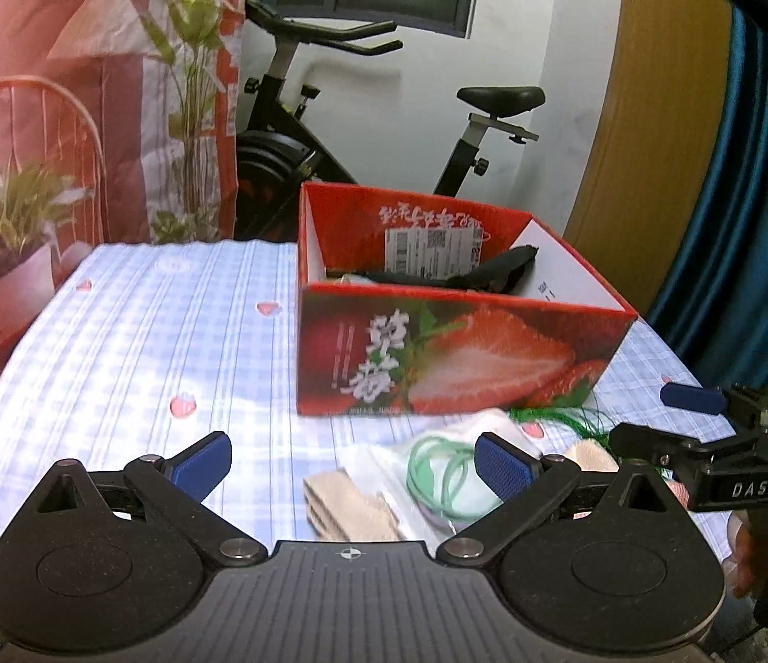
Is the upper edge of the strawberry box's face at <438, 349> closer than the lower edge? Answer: yes
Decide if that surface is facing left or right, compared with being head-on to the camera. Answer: right
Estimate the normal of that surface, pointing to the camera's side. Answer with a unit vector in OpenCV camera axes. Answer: [0.16, 0.62, -0.77]
